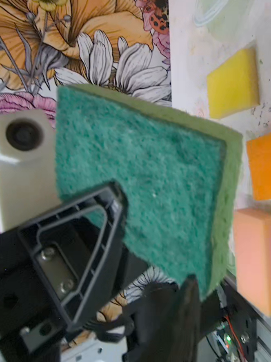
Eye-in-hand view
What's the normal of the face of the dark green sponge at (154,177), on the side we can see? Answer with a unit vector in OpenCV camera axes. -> (-0.75, 0.23, -0.62)
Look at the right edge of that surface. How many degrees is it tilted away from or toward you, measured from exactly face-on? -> Toward by 47 deg.
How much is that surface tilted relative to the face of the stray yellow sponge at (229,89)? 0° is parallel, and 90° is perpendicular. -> 28 deg.
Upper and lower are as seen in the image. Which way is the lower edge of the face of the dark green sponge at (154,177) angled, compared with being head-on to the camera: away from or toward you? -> Away.
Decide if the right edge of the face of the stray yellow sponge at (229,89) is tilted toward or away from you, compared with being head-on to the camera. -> Toward.
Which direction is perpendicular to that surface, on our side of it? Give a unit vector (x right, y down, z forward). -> (-0.97, 0.13, -0.20)
